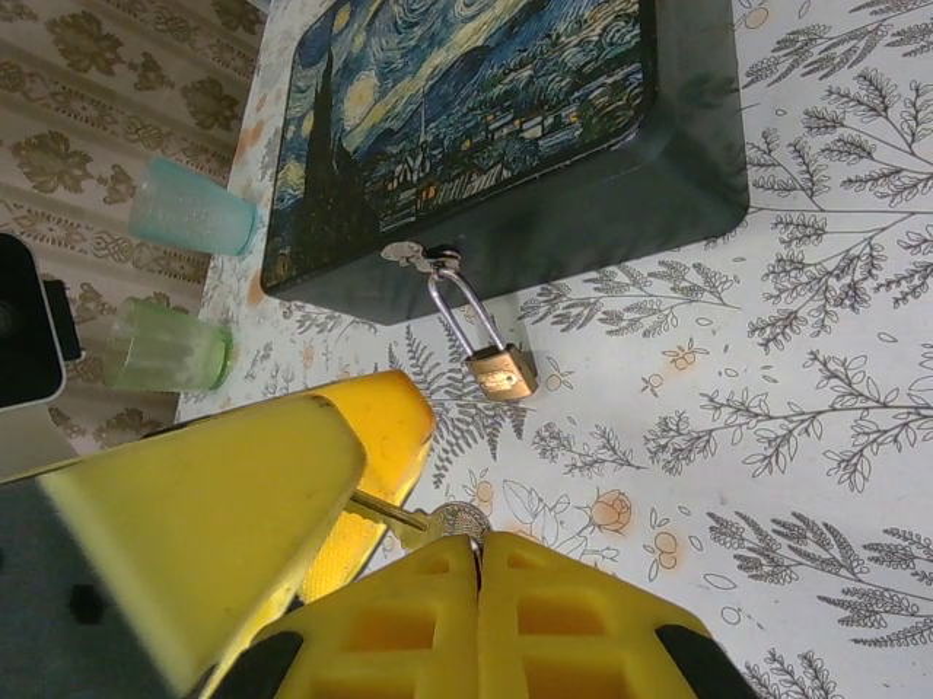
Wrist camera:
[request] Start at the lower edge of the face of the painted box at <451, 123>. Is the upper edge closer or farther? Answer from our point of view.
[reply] Farther.
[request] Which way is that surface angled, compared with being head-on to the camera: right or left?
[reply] Left.
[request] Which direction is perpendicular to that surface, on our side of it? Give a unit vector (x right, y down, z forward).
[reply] x=-0.70, y=-0.19, z=-0.69
